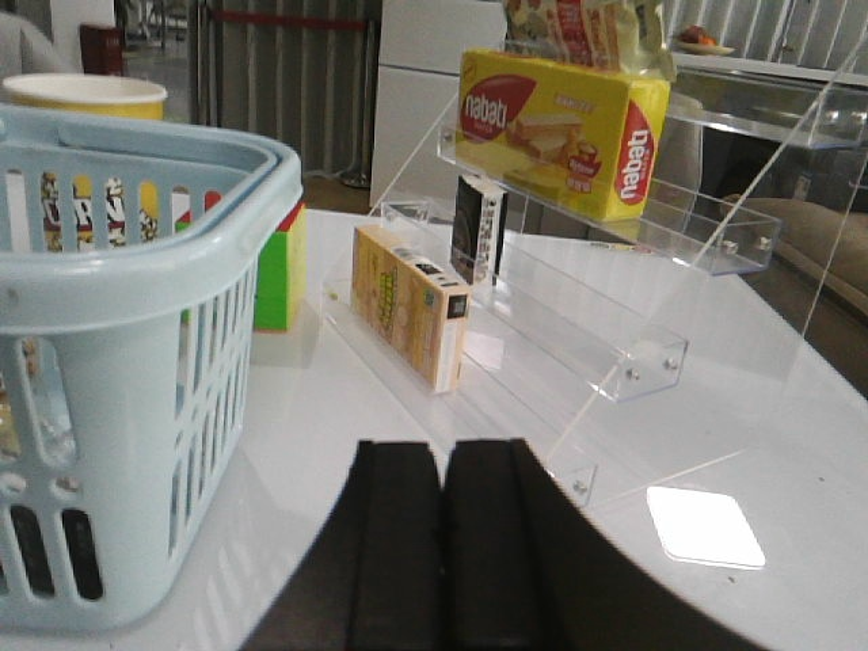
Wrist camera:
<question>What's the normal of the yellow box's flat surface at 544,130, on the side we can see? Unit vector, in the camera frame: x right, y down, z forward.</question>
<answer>x=-0.86, y=0.16, z=-0.49</answer>
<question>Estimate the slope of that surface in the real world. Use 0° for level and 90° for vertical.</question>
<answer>89°</answer>
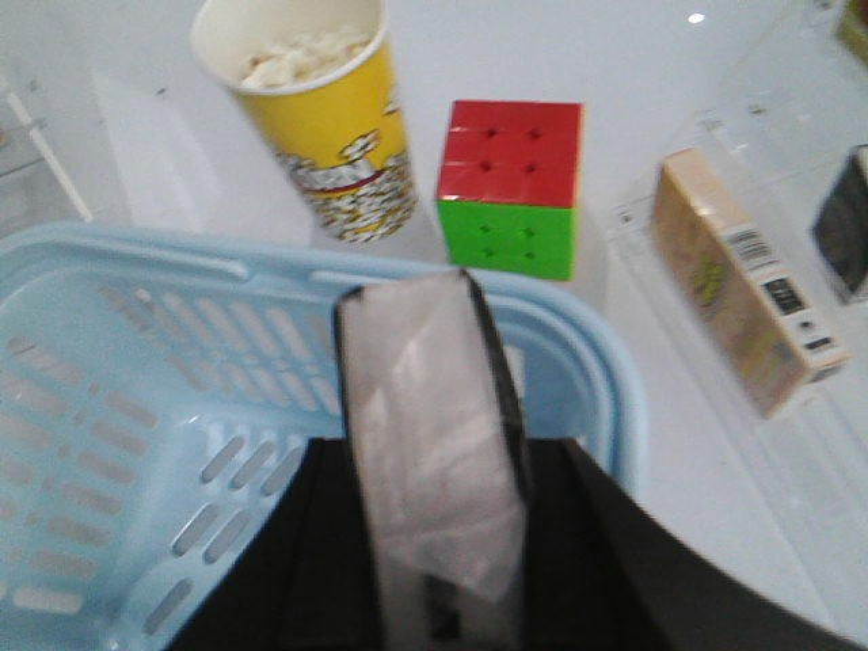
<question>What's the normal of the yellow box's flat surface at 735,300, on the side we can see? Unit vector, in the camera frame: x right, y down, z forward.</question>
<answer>x=-0.93, y=0.35, z=-0.04</answer>
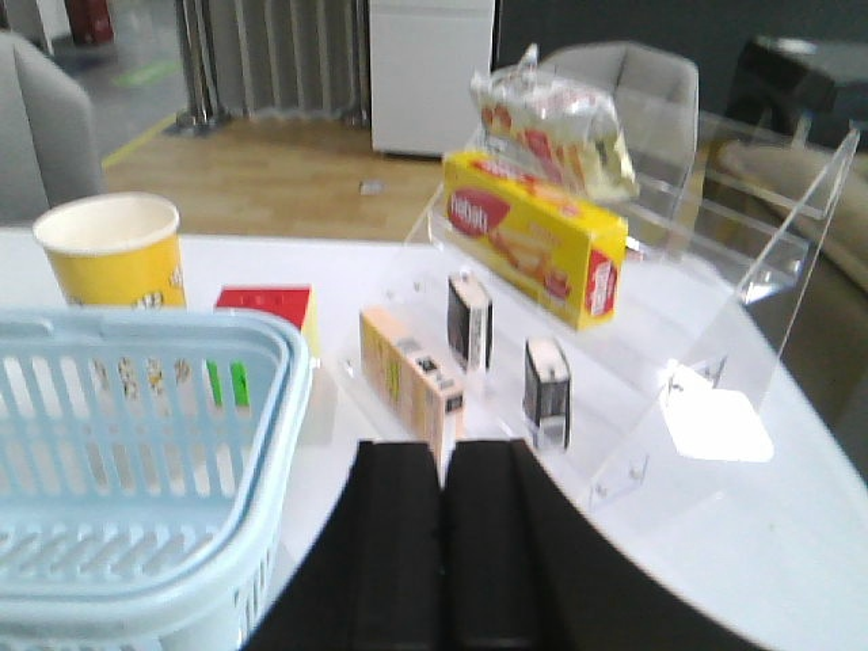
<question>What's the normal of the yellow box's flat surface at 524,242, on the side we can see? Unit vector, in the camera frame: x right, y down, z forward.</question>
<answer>x=-0.85, y=0.29, z=-0.44</answer>
